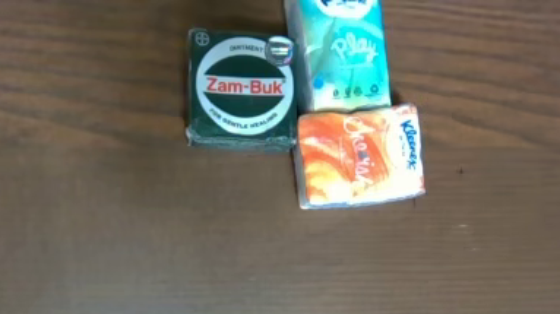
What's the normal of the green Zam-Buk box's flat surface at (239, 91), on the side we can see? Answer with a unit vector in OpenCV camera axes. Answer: x=0.19, y=-0.19, z=-0.96
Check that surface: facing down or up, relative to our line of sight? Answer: Up.
